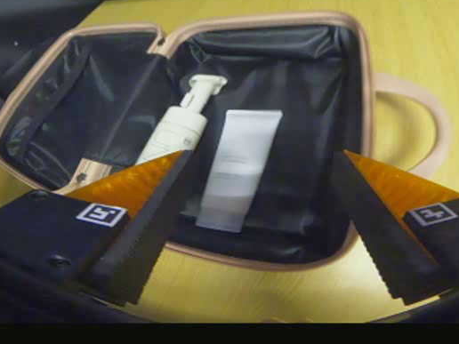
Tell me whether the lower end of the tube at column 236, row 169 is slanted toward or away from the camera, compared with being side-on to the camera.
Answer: toward
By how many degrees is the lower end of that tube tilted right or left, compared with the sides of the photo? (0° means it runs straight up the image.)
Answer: 18 degrees left
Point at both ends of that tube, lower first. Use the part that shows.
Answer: column 216, row 231 and column 257, row 104
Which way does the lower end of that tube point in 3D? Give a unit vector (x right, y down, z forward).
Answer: [-0.27, 0.95, -0.16]
